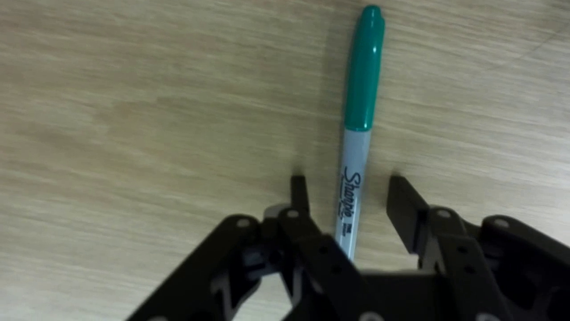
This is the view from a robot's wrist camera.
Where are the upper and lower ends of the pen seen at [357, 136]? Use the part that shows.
[372, 5] and [343, 258]
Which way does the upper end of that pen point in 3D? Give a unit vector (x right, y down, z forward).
[0.02, -0.93, -0.38]
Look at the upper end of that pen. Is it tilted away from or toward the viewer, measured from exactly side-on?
toward
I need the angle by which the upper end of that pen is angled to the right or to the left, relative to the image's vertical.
6° right
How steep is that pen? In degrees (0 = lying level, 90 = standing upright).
0°
